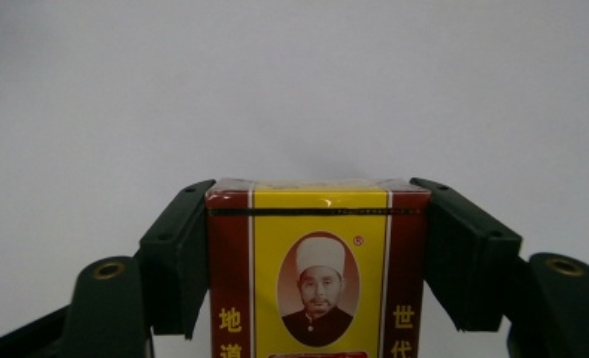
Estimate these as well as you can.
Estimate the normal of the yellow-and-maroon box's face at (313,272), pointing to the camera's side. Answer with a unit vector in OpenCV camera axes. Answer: [0.08, 0.10, -0.99]
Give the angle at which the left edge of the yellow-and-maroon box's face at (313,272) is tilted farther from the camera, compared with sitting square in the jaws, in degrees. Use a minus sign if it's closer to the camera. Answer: -3
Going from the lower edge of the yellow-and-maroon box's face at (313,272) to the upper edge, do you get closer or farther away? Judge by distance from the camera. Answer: Closer.
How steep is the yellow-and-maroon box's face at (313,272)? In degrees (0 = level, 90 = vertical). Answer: 29 degrees.
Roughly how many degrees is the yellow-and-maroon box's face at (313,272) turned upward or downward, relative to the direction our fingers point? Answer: Up by 12 degrees.
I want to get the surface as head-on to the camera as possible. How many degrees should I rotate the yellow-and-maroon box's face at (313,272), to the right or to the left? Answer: Turn it left by 8 degrees.
